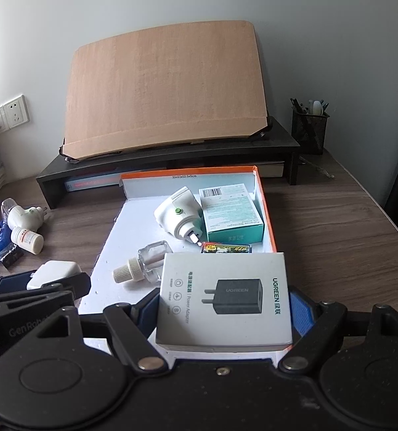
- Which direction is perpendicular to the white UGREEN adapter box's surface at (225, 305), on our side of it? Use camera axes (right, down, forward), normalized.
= x=-0.08, y=-0.64, z=-0.77
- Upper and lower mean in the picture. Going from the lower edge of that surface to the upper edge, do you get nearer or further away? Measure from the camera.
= Further away
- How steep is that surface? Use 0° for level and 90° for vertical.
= 13°
